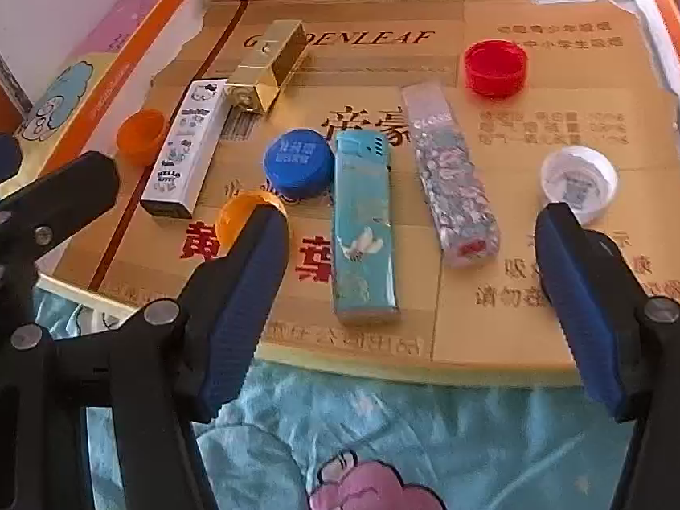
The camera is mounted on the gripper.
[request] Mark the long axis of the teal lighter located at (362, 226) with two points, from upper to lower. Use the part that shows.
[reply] (361, 129) and (364, 323)
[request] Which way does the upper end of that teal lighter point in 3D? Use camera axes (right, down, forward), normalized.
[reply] [0.02, -0.90, 0.45]
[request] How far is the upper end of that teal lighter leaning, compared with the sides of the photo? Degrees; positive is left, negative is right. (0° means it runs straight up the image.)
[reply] 1
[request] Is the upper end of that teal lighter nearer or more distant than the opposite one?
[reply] More distant.
